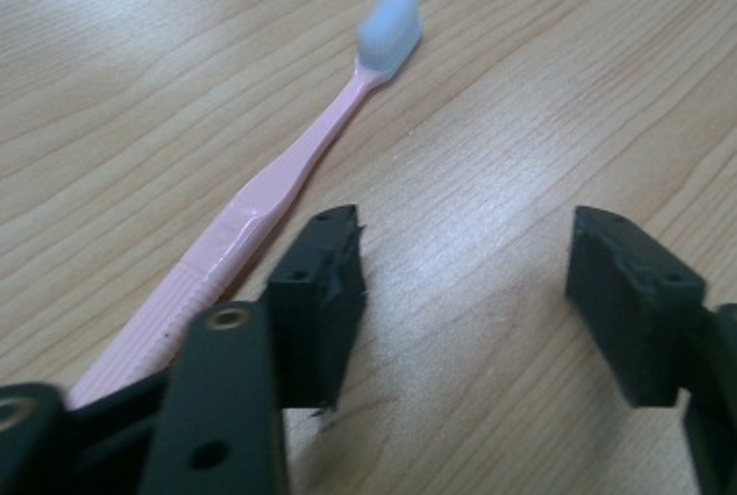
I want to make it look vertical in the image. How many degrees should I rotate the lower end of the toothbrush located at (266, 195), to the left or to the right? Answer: turn it 39 degrees right
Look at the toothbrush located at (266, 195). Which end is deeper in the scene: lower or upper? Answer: upper
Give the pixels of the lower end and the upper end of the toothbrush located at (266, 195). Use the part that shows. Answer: (89, 414) and (421, 6)
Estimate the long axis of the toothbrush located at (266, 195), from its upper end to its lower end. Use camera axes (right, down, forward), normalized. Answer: x=-0.54, y=0.80, z=-0.24
